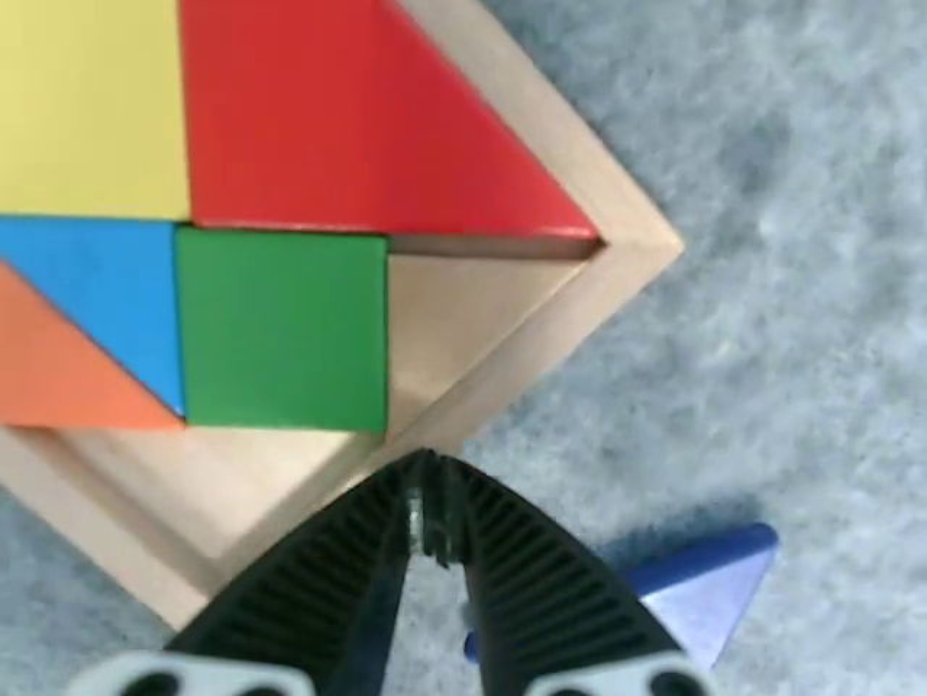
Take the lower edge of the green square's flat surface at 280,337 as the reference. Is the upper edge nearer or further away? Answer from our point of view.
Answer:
Nearer
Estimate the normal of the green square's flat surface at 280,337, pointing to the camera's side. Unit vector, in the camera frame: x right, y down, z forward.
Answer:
[-0.02, 0.21, -0.98]
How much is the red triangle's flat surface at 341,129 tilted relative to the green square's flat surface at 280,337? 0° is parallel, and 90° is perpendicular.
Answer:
2°
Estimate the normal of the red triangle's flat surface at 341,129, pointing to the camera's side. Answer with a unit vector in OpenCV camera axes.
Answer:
[0.01, 0.20, -0.98]
